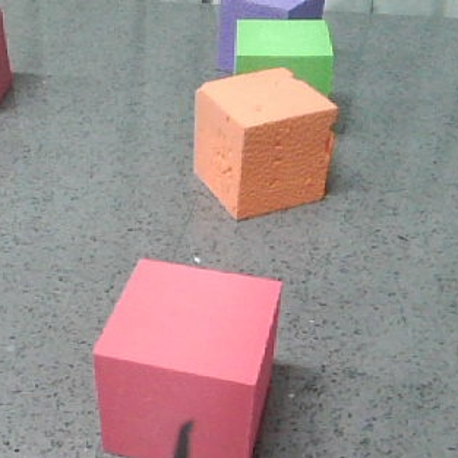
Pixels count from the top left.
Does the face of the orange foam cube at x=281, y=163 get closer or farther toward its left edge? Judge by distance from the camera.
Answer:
Closer
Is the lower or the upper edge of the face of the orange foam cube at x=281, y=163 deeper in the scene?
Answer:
The lower edge
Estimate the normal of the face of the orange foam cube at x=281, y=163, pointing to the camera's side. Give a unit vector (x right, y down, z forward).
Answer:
x=0.42, y=0.53, z=-0.73
